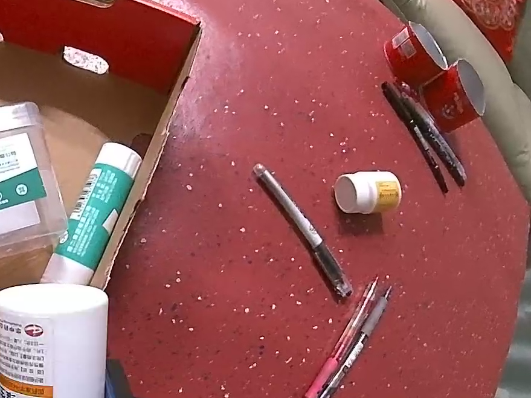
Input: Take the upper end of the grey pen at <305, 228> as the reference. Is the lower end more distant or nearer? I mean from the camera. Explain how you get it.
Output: Ends: lower <348, 296>; upper <256, 164>
Axis, upper to lower (right, down, forward): (0.64, 0.76, 0.10)
Result: More distant
